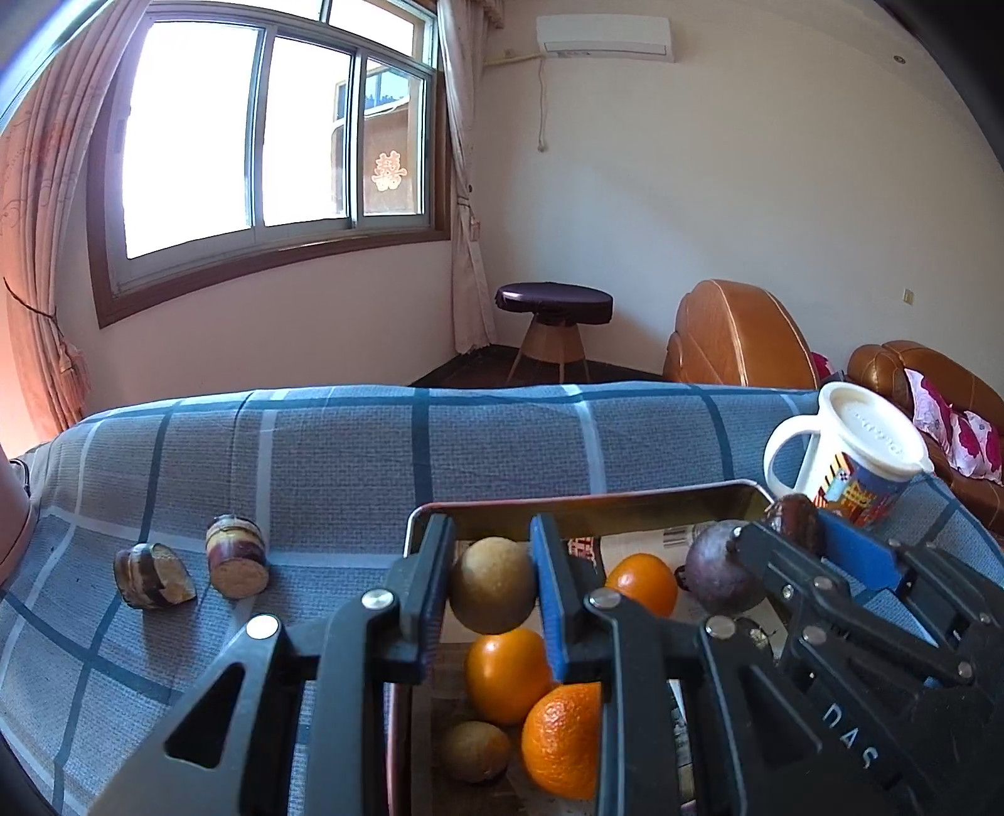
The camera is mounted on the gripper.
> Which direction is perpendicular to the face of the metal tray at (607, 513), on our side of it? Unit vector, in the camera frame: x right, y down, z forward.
(0.10, 0.55, -0.83)
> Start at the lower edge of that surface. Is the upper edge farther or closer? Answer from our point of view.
Closer
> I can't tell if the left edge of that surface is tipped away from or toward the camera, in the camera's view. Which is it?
Toward the camera
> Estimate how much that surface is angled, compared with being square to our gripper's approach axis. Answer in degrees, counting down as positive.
21
